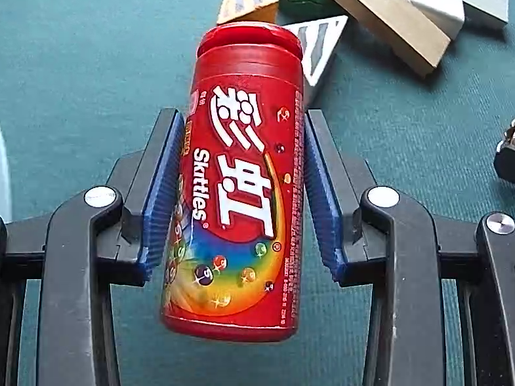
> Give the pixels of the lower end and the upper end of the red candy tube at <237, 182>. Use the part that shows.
<225, 340> and <247, 22>
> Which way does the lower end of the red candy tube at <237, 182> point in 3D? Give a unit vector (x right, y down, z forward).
x=-0.05, y=0.99, z=-0.16
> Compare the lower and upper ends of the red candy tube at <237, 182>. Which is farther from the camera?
the upper end
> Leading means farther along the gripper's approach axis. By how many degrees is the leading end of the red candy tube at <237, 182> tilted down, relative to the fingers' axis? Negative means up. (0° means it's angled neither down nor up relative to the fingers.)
-40
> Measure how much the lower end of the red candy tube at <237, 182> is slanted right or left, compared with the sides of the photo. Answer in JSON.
{"direction": "left", "degrees": 4}
